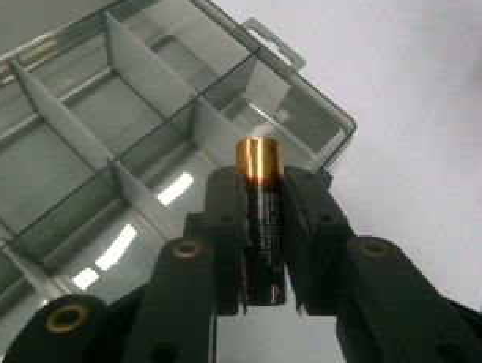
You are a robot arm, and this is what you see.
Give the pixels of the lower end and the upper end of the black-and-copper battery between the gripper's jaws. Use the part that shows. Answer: <267, 305> and <260, 137>
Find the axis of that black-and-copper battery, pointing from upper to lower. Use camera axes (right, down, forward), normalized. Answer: x=0.02, y=0.97, z=-0.24
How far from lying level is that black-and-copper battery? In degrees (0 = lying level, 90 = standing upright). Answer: 7 degrees
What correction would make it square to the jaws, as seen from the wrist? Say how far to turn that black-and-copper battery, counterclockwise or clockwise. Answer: turn it clockwise by 1 degree
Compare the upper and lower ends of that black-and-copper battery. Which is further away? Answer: the upper end
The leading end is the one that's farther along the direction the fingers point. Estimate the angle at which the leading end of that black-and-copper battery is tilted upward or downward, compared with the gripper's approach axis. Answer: upward by 57 degrees
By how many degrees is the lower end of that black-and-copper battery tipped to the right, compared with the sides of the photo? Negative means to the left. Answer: 2
